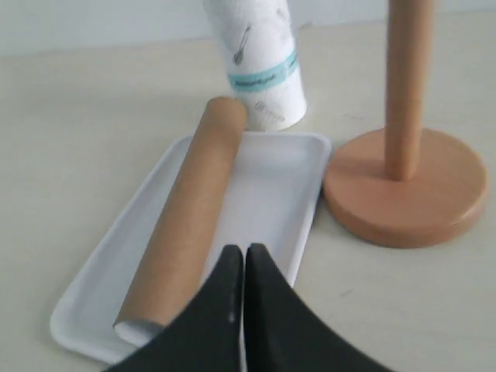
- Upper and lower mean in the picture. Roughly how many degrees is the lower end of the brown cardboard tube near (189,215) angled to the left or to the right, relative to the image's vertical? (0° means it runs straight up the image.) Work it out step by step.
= Ends: lower (140,346); upper (232,98)
Result: 20 degrees to the left
